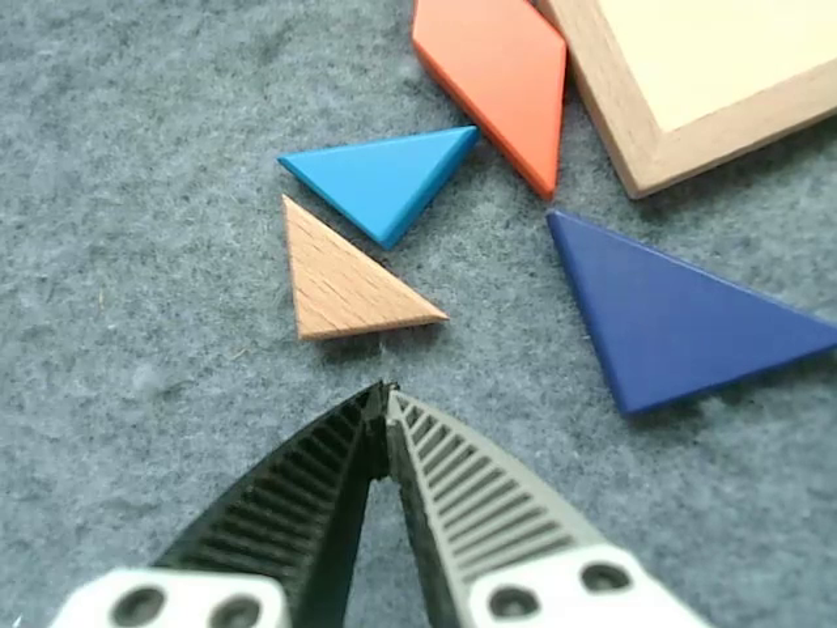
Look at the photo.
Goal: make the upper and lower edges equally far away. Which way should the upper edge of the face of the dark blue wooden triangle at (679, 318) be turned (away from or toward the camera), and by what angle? Turn it 5° toward the camera
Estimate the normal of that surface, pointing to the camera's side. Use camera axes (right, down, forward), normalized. [-0.15, -0.09, -0.98]
